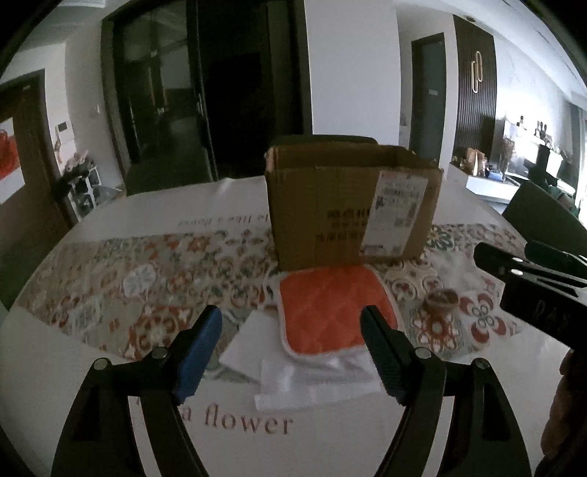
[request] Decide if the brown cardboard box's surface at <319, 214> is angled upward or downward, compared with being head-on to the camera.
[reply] downward
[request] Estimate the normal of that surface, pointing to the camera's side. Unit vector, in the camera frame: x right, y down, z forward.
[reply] x=0.05, y=0.58, z=-0.81
